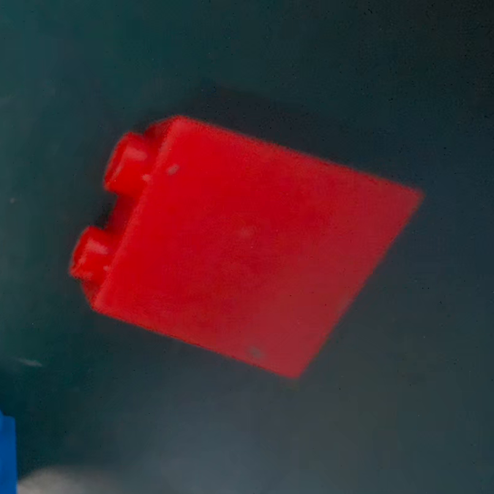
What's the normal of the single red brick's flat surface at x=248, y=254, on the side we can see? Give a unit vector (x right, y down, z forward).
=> (0.42, 0.20, -0.89)
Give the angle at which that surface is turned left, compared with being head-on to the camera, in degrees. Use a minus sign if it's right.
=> -25
